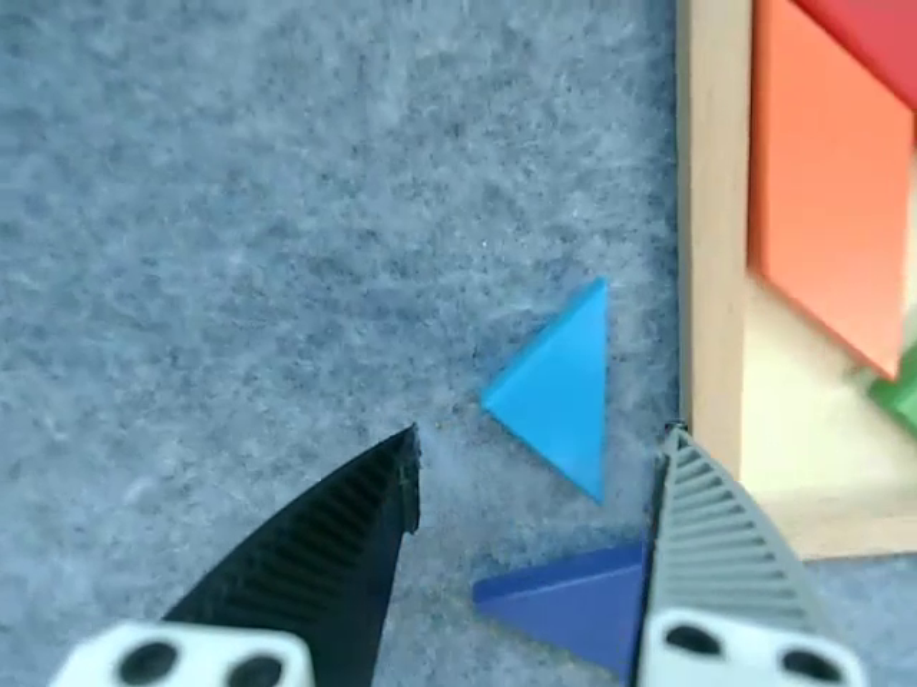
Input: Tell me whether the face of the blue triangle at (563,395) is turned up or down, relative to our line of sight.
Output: Down
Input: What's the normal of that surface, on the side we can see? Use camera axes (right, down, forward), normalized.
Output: (-0.05, 0.31, -0.95)
